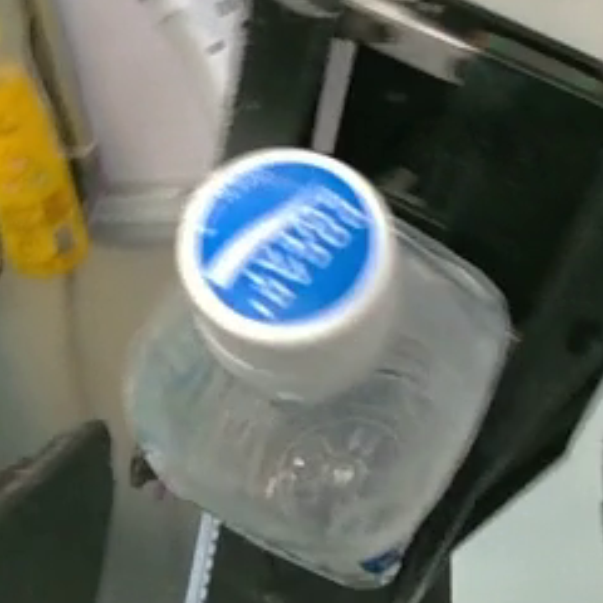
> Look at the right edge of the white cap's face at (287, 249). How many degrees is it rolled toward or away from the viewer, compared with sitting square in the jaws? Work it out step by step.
Normal (right, down, forward): x=0.00, y=-0.29, z=-0.96
Line between the fingertips: x=1.00, y=-0.01, z=-0.07
Result: 4° away
